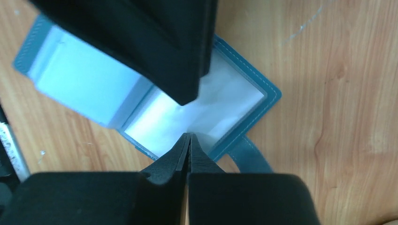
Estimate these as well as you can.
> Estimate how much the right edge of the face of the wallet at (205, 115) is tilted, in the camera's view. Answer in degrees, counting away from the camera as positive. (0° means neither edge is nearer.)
0
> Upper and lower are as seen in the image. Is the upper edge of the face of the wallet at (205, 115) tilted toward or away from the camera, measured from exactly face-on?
Toward
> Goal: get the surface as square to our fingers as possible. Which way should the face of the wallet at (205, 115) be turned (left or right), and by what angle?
Turn it right by 2°
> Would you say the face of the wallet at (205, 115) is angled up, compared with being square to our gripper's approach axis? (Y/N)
Y
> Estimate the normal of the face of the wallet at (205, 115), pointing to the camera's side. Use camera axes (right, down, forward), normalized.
[-0.03, 0.29, -0.96]
